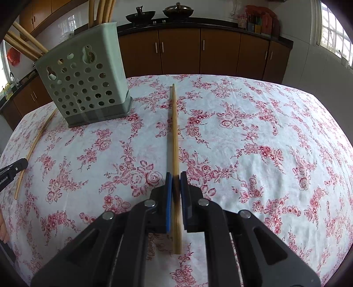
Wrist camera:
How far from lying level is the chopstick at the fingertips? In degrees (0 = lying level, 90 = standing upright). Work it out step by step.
Ends: upper (x=174, y=83); lower (x=177, y=254)
Axis, lower to upper (right, down, forward): [-0.02, -0.78, 0.63]
Up: [-0.03, -0.64, -0.77]
Result: 1 deg

